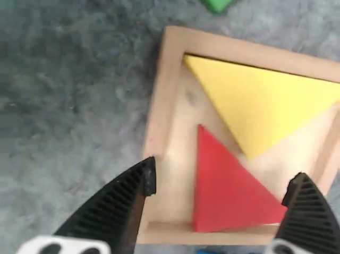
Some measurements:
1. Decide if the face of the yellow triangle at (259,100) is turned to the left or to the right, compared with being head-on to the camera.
to the right
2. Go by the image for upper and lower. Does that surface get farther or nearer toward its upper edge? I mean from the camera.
nearer
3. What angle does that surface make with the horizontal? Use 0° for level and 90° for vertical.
1 deg
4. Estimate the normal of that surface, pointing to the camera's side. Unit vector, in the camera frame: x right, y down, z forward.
x=0.15, y=0.32, z=-0.94
